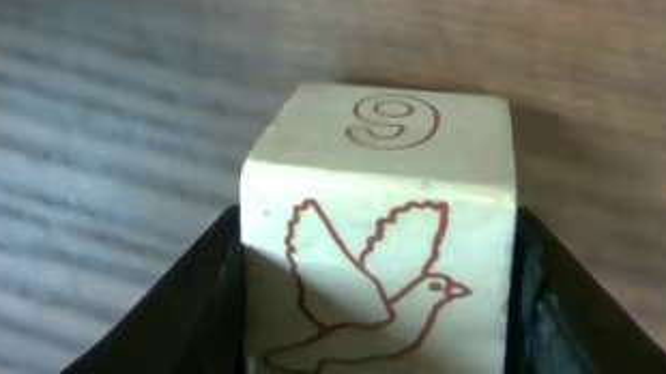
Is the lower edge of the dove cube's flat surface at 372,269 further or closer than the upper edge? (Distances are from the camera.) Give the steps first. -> Normal (right, down, forward): [-0.17, 0.42, -0.89]
Result: further
